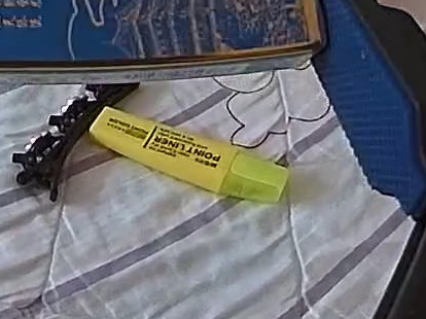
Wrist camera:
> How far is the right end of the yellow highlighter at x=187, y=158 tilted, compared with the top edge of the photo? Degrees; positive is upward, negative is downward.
-20
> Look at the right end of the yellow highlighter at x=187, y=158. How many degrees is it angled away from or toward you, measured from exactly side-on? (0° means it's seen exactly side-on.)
Toward by 10 deg
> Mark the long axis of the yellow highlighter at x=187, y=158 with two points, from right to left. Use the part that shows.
x=285, y=191 and x=91, y=120
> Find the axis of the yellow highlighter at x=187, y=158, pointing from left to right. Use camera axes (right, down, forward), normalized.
[0.92, 0.37, -0.14]
